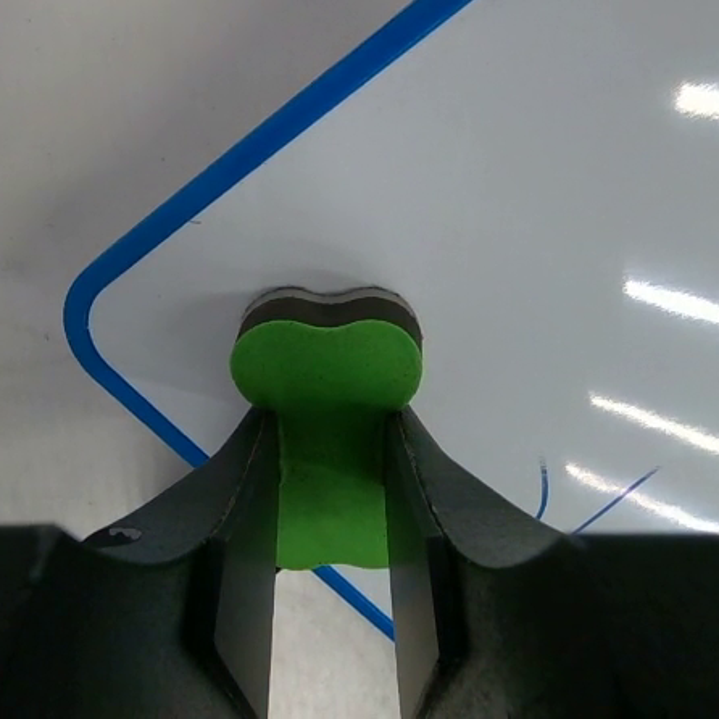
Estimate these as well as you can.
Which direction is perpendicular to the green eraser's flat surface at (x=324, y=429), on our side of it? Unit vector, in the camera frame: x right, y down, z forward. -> x=0.01, y=0.46, z=-0.89
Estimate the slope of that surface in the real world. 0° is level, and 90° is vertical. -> 31 deg
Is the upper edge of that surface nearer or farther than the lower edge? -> Nearer
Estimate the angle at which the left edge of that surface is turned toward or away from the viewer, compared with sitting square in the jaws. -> 0 deg
